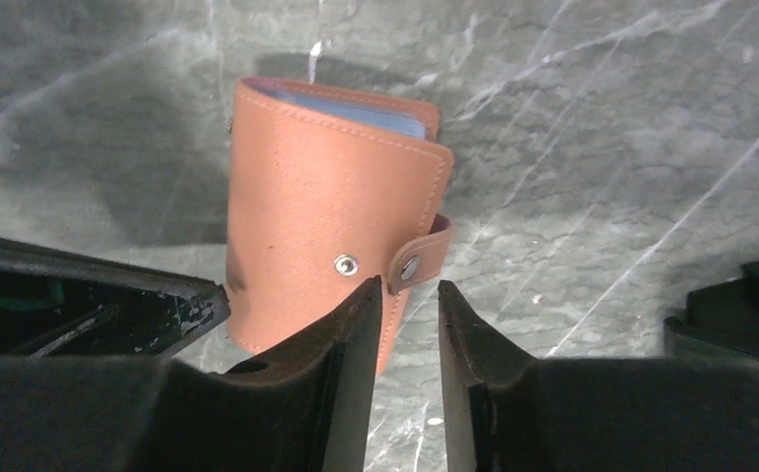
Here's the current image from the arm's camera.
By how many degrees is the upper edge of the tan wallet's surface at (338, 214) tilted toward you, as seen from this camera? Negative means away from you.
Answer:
22
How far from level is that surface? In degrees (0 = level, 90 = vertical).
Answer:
6°.
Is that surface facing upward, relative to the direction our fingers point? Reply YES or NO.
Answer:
YES
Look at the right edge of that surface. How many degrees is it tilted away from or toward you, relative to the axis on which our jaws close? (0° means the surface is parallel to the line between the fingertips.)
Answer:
Toward by 1°.
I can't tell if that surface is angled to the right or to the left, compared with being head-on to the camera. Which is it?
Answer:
Left.
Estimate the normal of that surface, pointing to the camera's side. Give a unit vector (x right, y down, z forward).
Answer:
(-0.12, 0.41, -0.90)
